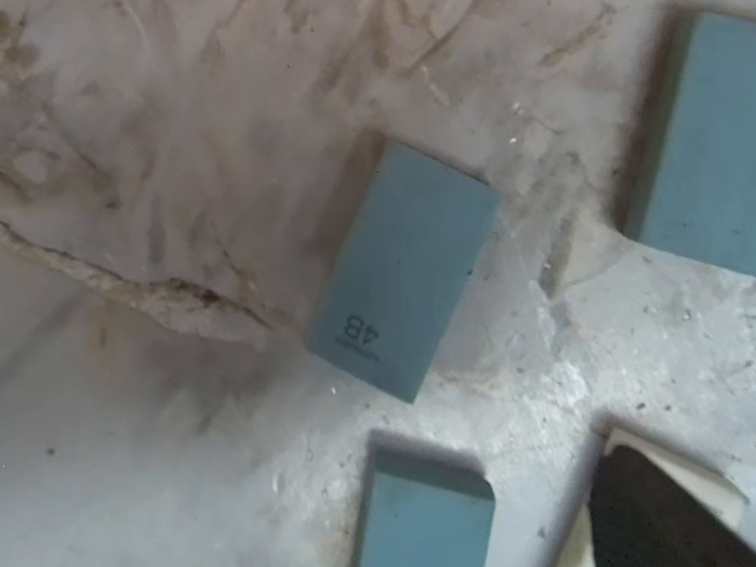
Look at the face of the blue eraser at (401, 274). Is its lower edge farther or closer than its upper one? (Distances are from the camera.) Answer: farther
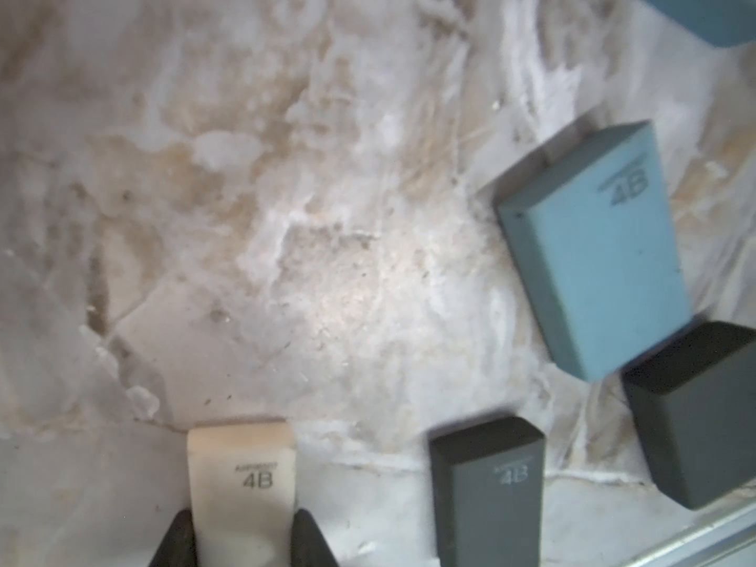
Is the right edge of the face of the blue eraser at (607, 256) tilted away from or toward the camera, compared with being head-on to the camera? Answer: away
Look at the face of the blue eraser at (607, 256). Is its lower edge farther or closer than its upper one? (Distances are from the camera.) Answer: farther
